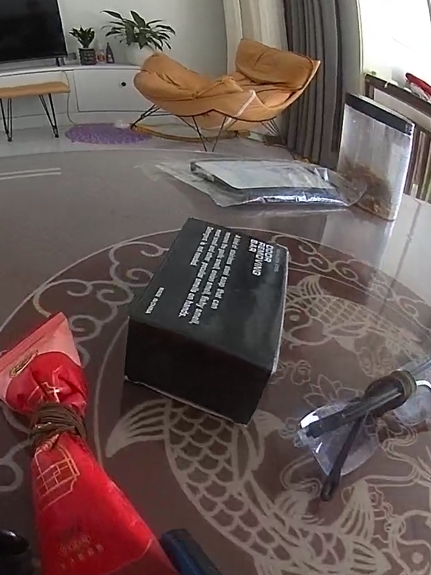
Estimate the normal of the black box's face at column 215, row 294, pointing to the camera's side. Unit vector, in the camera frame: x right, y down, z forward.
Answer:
(0.21, -0.81, -0.54)
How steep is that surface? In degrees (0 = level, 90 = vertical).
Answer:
0°
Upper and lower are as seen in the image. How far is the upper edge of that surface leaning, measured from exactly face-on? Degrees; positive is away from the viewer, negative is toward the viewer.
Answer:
55
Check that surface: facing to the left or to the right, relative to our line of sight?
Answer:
right
